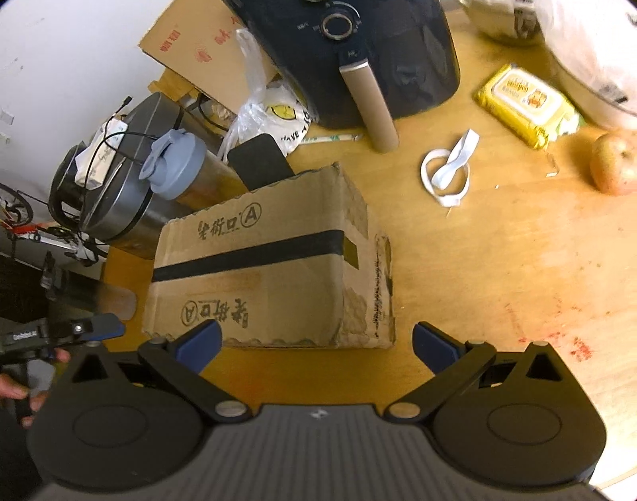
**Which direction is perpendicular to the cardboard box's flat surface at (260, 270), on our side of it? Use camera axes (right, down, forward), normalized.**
x=-0.47, y=-0.31, z=-0.83

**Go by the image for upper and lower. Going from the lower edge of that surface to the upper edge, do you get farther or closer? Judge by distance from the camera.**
Farther.

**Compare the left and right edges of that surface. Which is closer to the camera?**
The right edge.

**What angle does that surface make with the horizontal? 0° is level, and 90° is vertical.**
1°.

